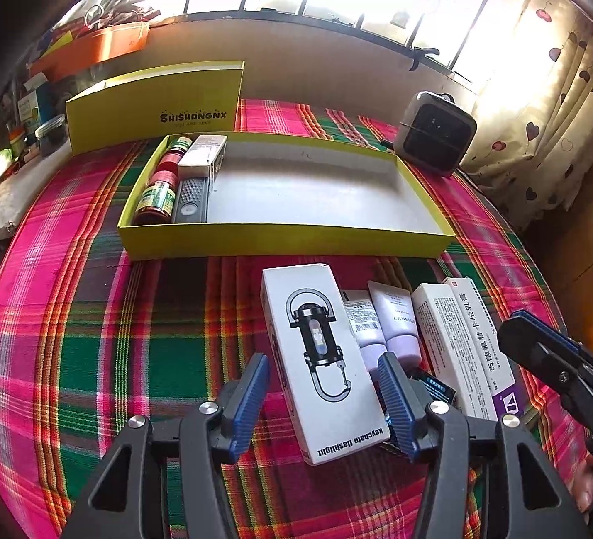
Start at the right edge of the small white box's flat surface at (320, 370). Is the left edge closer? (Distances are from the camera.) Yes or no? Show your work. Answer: Normal (right, down, forward): [0.20, -0.59, -0.78]
Result: yes
